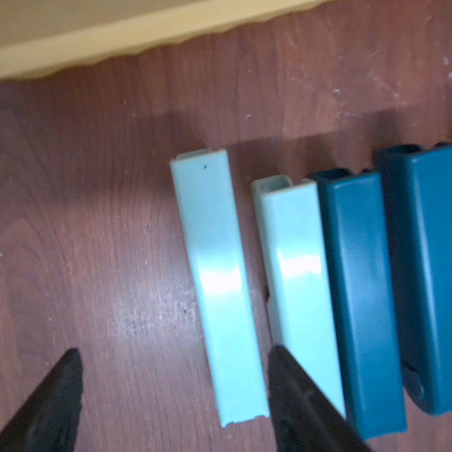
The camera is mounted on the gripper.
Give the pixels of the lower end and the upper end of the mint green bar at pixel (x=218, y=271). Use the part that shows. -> (x=244, y=423) and (x=198, y=150)
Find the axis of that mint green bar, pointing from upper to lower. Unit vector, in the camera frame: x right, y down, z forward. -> x=0.15, y=0.94, z=0.31
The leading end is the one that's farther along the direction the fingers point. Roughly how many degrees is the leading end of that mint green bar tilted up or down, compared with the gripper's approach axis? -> up by 71°
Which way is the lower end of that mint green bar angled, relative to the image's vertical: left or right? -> right
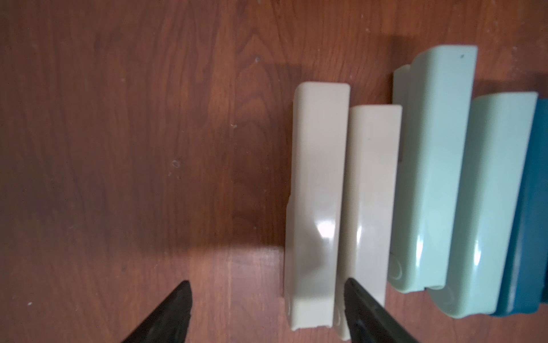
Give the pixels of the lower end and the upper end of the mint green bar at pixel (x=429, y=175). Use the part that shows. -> (x=415, y=298) and (x=444, y=44)
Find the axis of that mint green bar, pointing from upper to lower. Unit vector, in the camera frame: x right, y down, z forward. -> x=-0.01, y=0.99, z=0.13
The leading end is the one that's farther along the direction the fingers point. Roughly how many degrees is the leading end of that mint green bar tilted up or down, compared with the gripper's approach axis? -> up by 71°
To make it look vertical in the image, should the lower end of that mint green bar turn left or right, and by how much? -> turn it right by 7°
